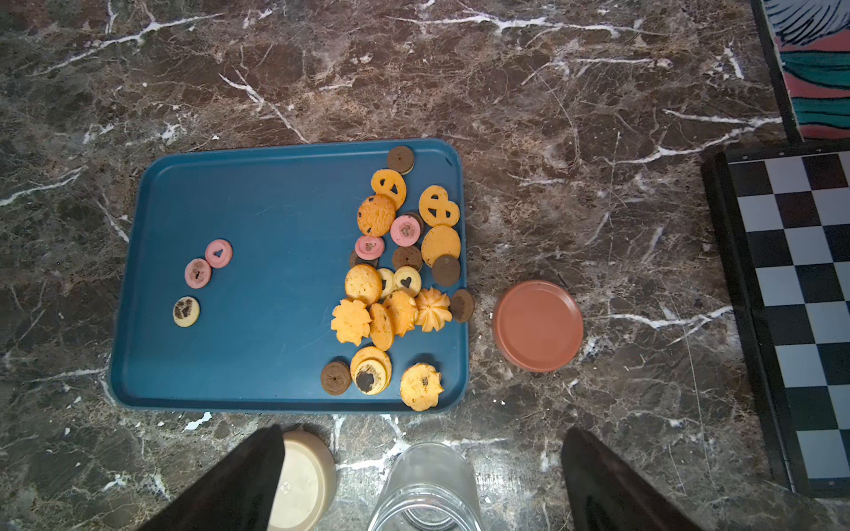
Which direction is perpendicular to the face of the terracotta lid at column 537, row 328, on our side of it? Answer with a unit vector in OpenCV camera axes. x=-0.08, y=-0.20, z=-0.98
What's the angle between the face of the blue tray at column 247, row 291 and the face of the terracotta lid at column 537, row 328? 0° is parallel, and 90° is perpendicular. 1 deg
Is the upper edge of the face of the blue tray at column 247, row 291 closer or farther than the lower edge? farther
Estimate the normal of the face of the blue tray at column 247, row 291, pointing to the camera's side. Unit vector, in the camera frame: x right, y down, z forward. x=-0.06, y=-0.21, z=-0.98
